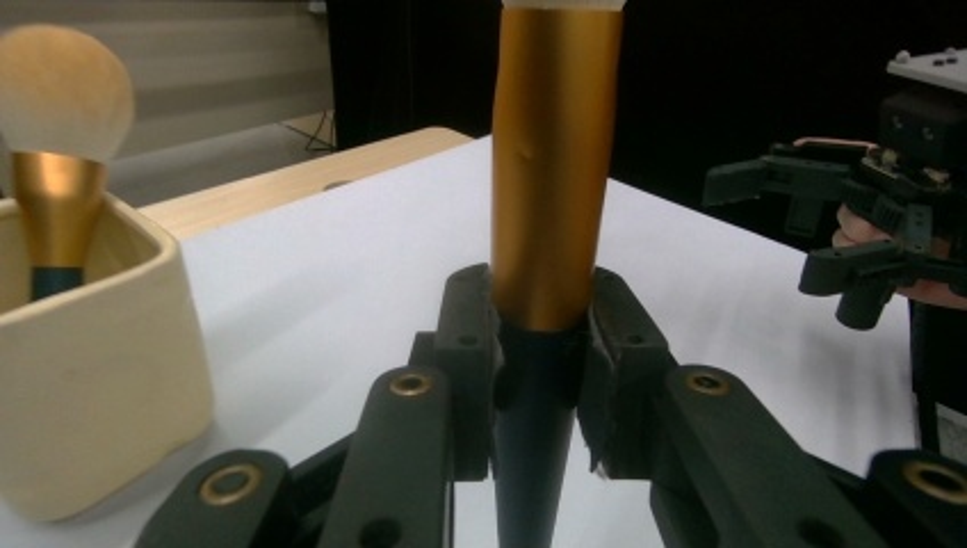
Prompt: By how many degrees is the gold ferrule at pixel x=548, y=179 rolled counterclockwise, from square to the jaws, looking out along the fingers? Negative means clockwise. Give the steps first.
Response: Ends: lower x=537, y=330; upper x=560, y=10
Axis, upper to lower (right, down, forward): x=-0.03, y=0.93, z=0.37
Fingers: x=0.00, y=-0.32, z=0.95
Result: -1

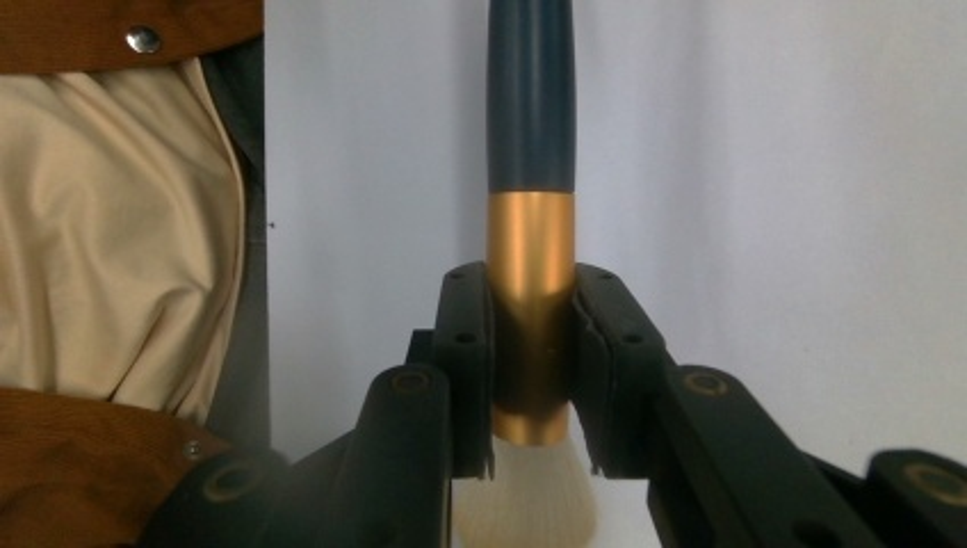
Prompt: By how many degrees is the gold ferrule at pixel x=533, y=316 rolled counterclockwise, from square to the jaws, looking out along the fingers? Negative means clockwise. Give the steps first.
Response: Ends: upper x=536, y=192; lower x=529, y=444
Axis, lower to upper (right, down, forward): x=0.02, y=-1.00, z=-0.08
Fingers: x=-0.01, y=-0.30, z=0.96
Result: -1

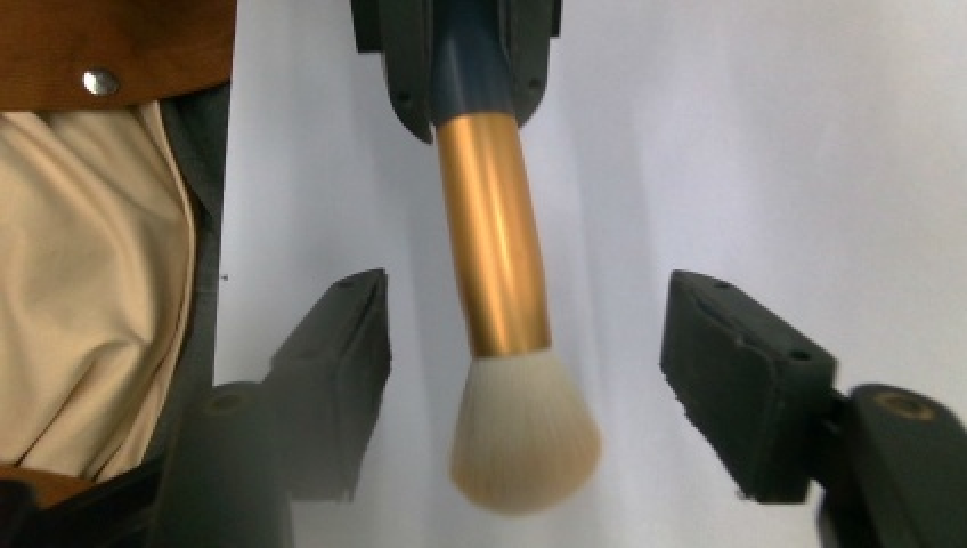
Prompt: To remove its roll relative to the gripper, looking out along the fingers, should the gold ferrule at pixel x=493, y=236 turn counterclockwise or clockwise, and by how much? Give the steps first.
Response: Ends: upper x=473, y=113; lower x=511, y=355
Axis, lower to upper (right, down, forward): x=-0.15, y=-0.98, z=0.10
Fingers: x=-0.01, y=-0.30, z=0.96
Result: turn it 10° clockwise

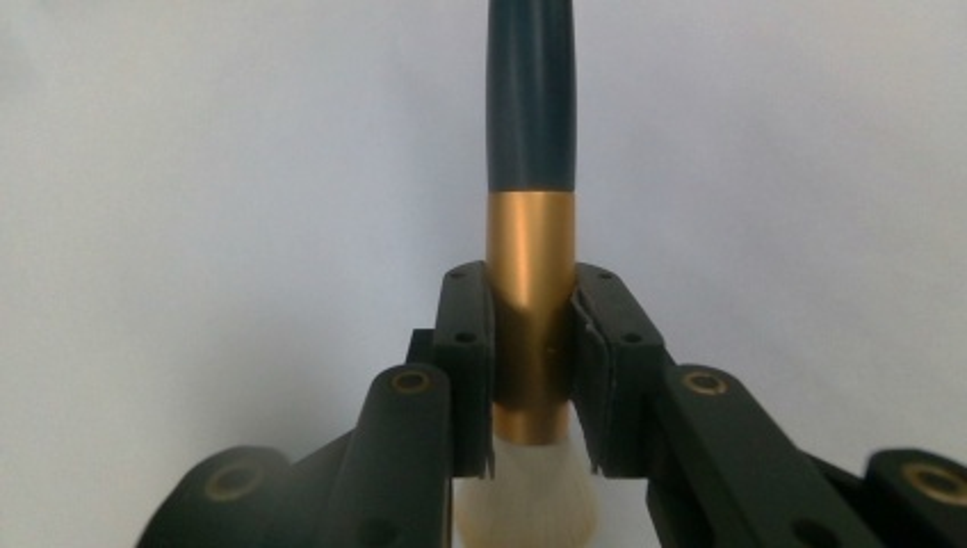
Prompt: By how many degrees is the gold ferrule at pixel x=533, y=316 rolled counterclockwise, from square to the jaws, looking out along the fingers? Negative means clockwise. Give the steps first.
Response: Ends: upper x=533, y=192; lower x=532, y=444
Axis, lower to upper (right, down, forward): x=-0.02, y=-0.97, z=-0.25
Fingers: x=-0.01, y=-0.30, z=0.96
Result: 2

